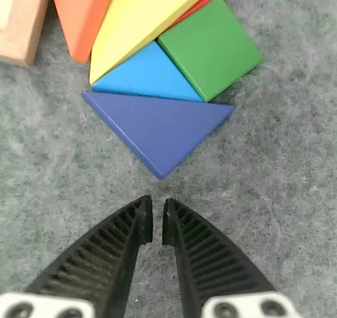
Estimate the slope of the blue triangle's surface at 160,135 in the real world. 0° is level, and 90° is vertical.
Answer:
5 degrees
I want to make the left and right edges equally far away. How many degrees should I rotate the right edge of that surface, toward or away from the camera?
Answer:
Turn it toward the camera by 11 degrees
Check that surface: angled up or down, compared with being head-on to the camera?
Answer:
Up
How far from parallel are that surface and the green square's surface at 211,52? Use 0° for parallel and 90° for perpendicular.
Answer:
4 degrees
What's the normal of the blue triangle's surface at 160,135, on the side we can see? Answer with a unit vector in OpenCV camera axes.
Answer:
[0.21, -0.12, -0.97]
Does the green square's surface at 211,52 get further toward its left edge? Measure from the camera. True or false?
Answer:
False
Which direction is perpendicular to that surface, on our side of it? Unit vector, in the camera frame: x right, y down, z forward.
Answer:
[0.17, -0.05, -0.98]
